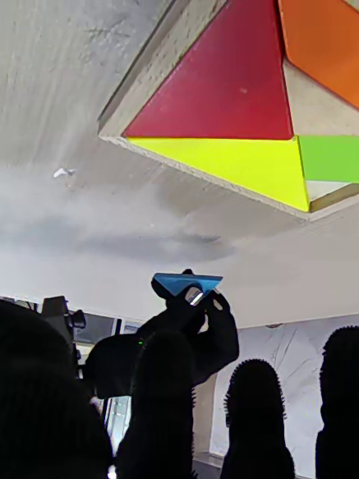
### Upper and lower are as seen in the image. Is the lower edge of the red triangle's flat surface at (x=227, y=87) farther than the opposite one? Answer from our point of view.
Yes

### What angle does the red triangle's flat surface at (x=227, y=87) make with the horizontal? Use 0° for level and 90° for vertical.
1 degree

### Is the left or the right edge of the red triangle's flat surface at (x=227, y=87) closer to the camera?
Right

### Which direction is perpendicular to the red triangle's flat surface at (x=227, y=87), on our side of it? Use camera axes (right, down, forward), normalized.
(-0.17, 0.93, -0.32)

